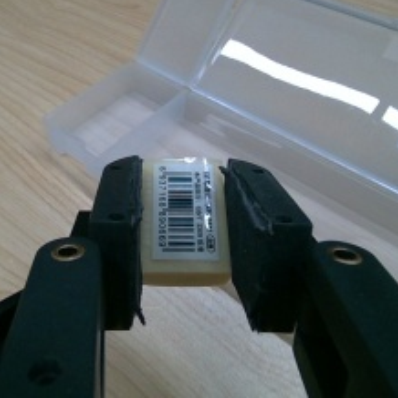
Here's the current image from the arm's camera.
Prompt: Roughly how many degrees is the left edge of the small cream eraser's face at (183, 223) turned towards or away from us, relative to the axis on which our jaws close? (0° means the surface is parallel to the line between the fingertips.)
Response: 1 degree away from us

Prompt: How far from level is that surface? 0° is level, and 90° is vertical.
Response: 11 degrees

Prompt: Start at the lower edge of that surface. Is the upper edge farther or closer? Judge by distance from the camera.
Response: farther

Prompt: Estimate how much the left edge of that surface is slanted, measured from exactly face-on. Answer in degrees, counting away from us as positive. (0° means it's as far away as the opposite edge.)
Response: -4

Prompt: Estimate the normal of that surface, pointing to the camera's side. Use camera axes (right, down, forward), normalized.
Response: [0.10, -0.44, -0.89]

